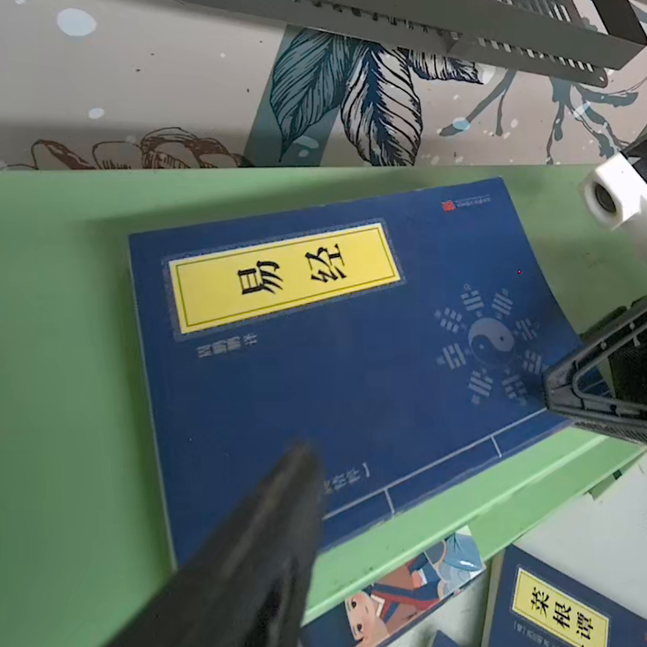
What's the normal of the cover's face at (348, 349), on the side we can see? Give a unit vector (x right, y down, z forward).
[0.27, -0.43, -0.86]
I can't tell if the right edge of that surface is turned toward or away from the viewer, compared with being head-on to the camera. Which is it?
away
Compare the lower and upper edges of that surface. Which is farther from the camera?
upper
